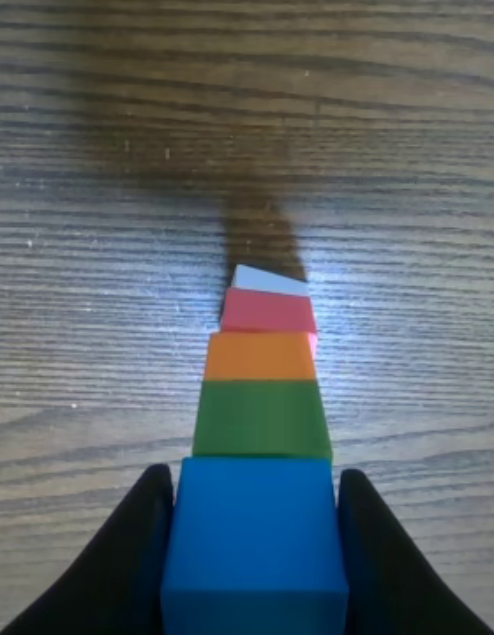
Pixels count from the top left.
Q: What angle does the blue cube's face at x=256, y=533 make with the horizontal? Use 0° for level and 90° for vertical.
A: 80 degrees.
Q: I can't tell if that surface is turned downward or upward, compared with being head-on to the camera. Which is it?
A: Upward.
